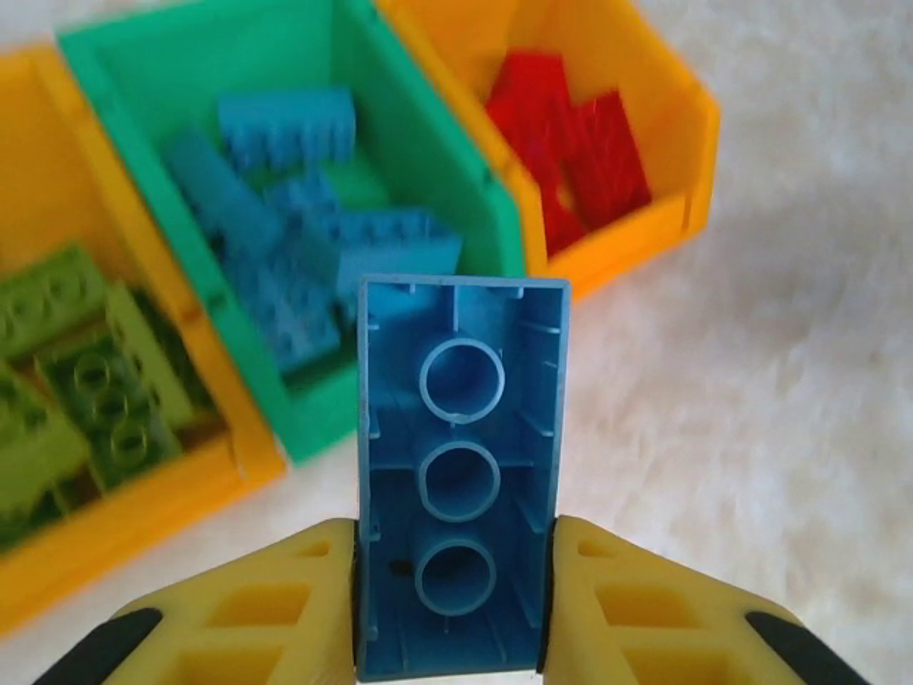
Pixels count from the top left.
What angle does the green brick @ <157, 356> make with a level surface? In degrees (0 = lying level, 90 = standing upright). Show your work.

Ends: lower <198, 424>; upper <115, 284>
Axis, upper to lower (right, down, forward): (0.57, 0.81, -0.14)
Up: (0.21, -0.30, -0.93)
Result: 1°

